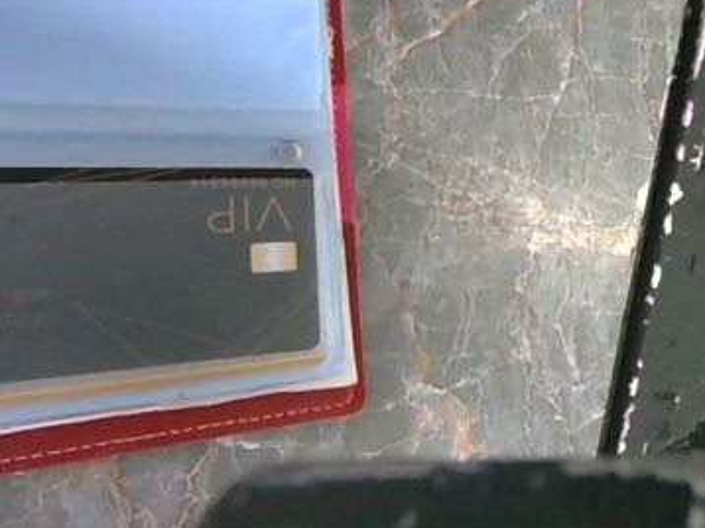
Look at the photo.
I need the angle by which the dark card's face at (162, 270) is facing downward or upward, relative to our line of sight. 6 deg up
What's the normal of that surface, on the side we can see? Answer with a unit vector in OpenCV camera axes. [0.11, -0.11, -0.99]
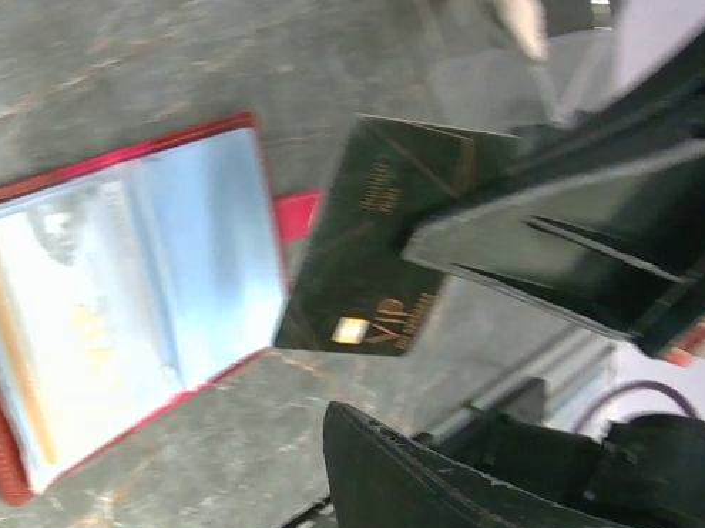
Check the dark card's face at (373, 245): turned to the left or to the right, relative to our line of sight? right
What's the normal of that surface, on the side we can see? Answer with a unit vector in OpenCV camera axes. [0.30, 0.49, -0.82]
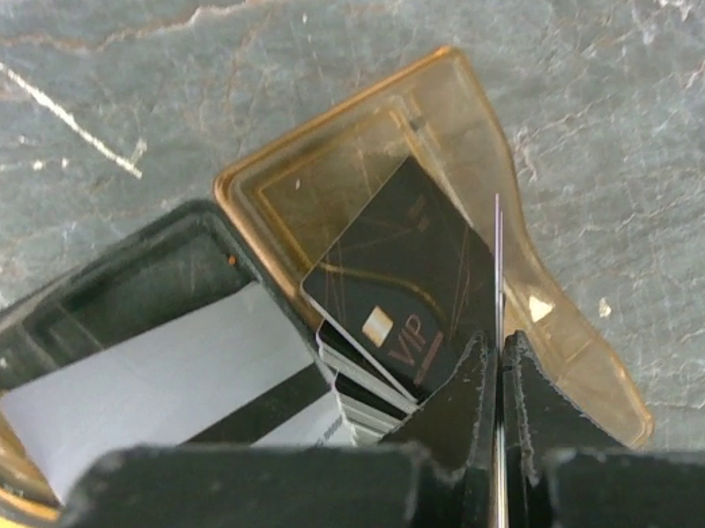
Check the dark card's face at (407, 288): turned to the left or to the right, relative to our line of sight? right
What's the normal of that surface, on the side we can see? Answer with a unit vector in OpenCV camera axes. [0.61, -0.33, -0.72]
